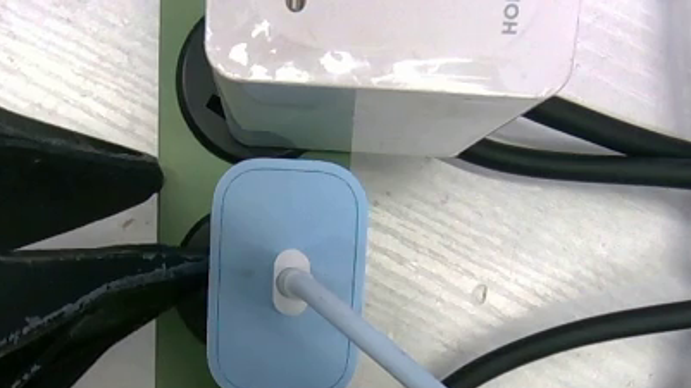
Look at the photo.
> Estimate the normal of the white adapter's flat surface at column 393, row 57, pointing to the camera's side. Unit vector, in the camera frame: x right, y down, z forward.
[-0.03, -0.08, -1.00]
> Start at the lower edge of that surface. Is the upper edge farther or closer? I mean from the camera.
farther
